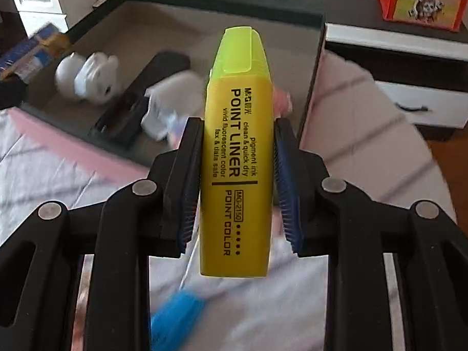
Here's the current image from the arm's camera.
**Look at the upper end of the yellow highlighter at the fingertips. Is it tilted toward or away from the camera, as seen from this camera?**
away

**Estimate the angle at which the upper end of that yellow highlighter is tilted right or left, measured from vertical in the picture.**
2° right

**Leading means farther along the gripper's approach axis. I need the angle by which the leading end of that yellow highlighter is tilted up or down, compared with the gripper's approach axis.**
34° up

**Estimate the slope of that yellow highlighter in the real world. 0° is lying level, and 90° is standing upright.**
14°

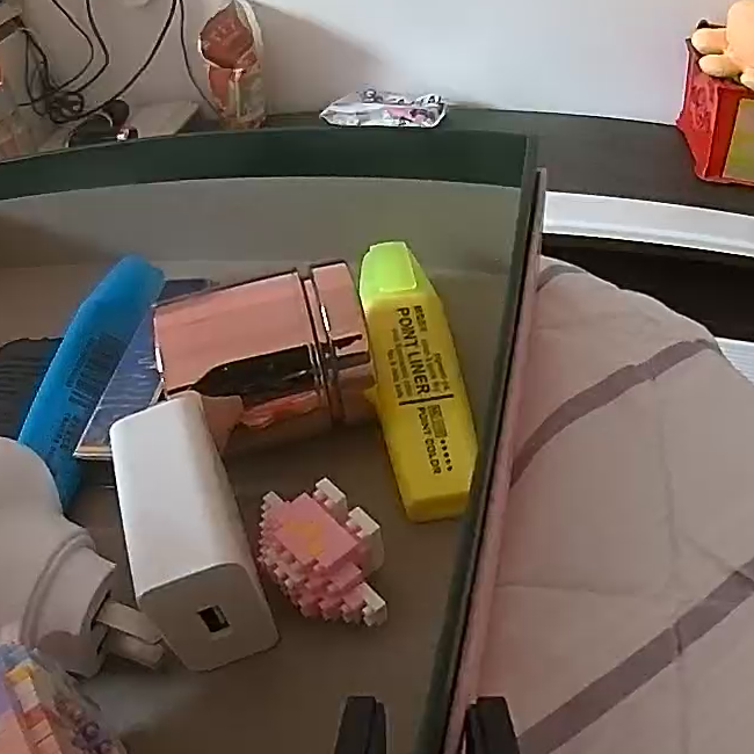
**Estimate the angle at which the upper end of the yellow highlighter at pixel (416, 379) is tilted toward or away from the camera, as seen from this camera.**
43° away

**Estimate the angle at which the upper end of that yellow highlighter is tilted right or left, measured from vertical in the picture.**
11° left

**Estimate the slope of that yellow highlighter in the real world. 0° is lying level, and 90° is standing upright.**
4°

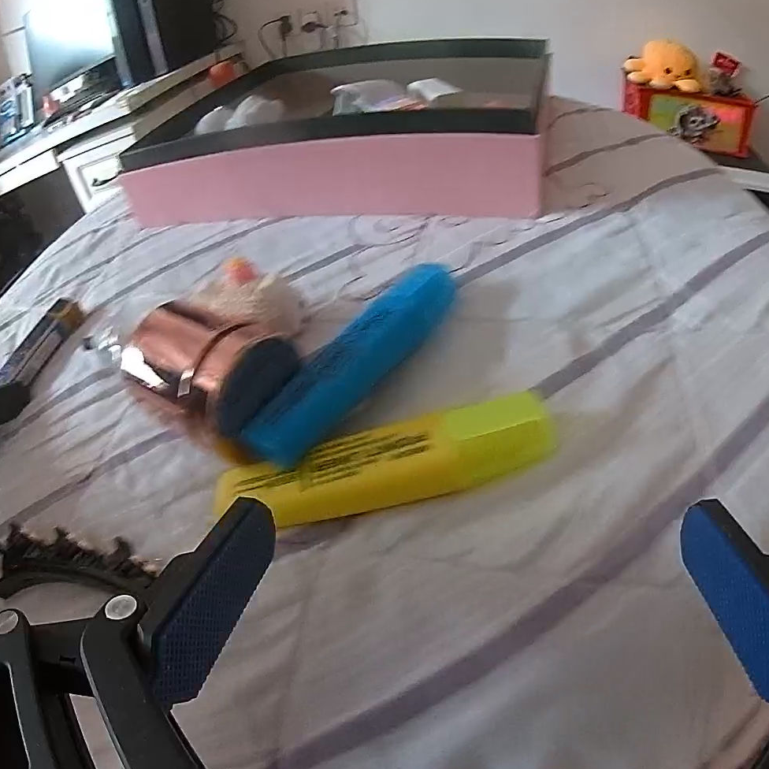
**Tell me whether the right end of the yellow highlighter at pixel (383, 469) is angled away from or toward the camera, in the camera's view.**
toward

